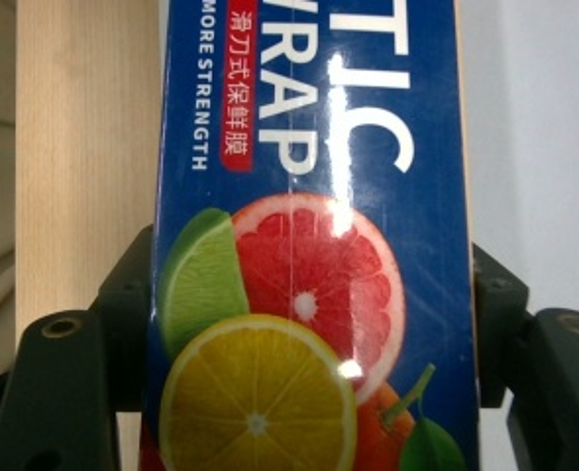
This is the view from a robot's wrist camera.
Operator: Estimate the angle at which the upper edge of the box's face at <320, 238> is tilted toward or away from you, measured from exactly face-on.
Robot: 7 deg away
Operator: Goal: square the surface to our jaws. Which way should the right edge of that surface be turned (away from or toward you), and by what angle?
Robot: 0 deg
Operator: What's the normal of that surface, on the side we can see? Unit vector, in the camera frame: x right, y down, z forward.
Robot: [0.04, -0.13, -0.99]
